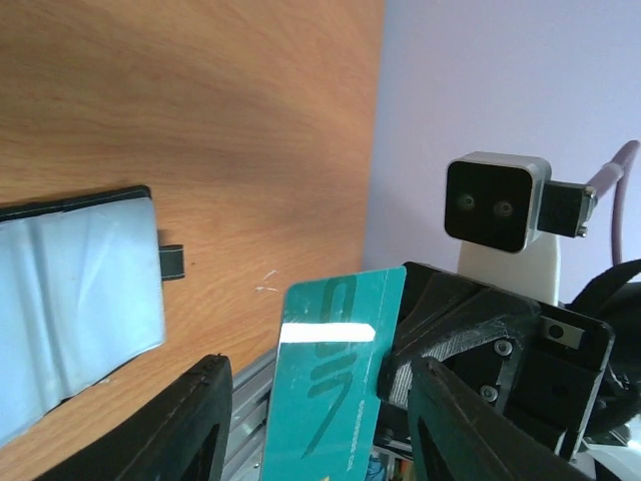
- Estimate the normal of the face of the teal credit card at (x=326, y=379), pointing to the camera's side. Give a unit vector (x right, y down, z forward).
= (0.65, 0.18, -0.74)
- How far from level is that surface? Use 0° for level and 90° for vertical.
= 28°.
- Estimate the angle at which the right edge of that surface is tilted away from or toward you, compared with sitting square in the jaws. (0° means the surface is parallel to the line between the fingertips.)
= Away from me by 41°.
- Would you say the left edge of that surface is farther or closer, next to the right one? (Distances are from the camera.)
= Closer.
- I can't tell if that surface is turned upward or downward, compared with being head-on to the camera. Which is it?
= Downward.
